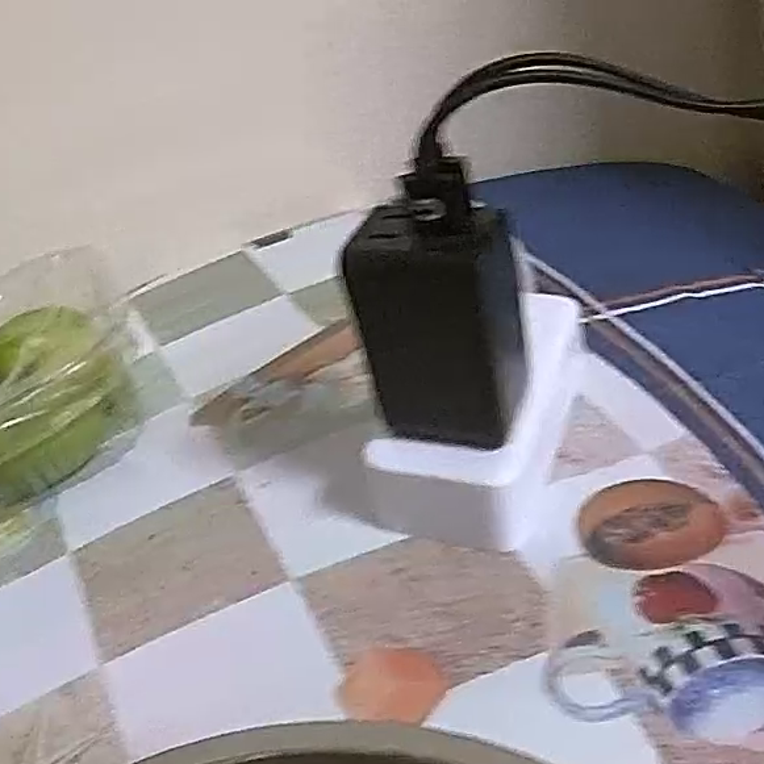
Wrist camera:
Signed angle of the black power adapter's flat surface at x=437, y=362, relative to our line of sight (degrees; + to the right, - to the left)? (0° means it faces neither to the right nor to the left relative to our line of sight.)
-15
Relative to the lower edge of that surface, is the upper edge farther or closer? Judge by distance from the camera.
closer
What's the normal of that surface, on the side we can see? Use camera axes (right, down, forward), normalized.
(-0.24, 0.60, -0.76)
